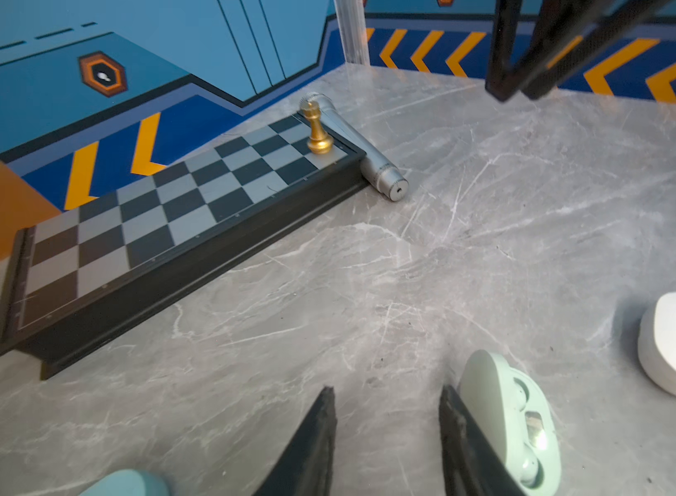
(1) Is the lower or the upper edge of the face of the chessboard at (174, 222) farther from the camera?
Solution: upper
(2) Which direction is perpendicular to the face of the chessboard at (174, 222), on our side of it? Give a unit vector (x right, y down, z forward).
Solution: (-0.23, -0.65, -0.72)
